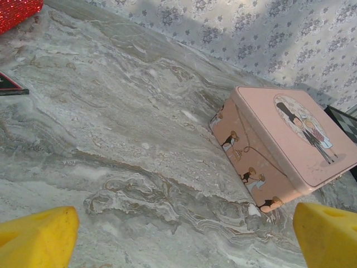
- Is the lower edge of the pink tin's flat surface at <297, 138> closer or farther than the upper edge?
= closer
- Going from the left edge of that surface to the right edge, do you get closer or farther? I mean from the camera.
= farther
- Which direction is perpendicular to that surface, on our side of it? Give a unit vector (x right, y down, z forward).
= x=0.43, y=-0.59, z=-0.69
